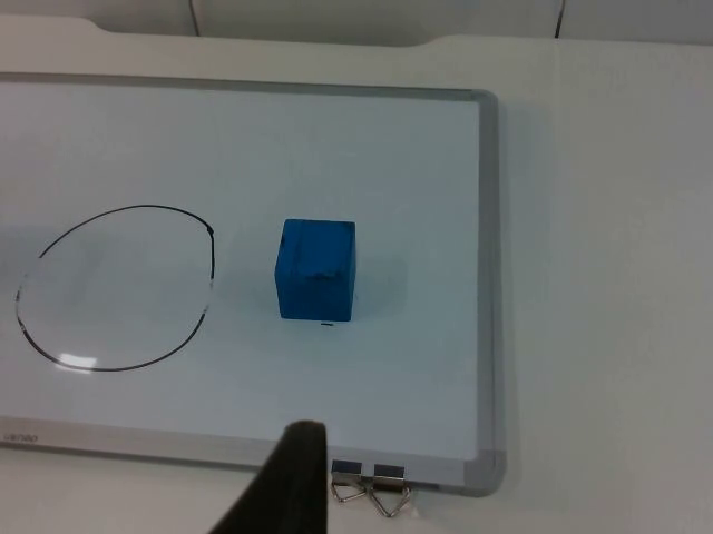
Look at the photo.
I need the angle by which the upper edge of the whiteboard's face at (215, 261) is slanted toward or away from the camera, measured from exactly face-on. 43 deg away
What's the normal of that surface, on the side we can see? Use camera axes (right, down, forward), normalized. (-0.03, -0.66, -0.75)
